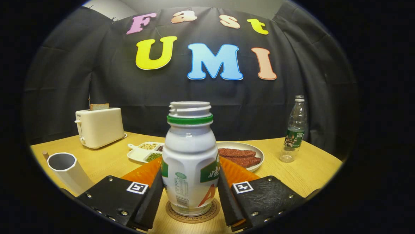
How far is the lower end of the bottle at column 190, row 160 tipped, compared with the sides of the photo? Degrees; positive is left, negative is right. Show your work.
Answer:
Ends: lower column 192, row 216; upper column 189, row 101
Result: -1
